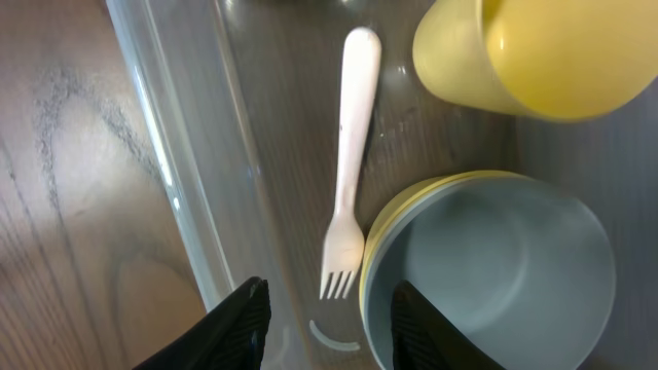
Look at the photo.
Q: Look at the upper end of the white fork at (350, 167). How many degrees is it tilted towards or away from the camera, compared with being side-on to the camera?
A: 8° towards the camera
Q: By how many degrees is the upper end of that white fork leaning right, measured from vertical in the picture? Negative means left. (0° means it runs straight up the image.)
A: 5
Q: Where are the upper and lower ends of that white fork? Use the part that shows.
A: (363, 28) and (337, 300)
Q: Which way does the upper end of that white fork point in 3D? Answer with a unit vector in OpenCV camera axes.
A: (0.08, -0.98, -0.18)
